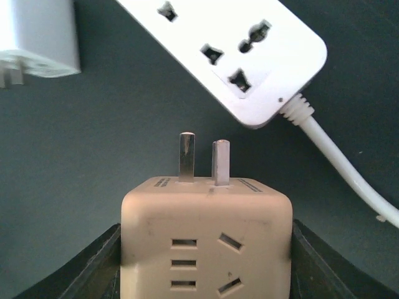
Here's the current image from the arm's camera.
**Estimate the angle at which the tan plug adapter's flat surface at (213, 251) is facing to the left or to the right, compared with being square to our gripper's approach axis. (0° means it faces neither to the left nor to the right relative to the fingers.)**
2 deg to the right

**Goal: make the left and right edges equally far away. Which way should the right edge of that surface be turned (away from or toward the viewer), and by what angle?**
turn it 4 deg toward the viewer

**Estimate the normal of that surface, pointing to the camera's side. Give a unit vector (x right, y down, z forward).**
[0.01, -0.02, -1.00]

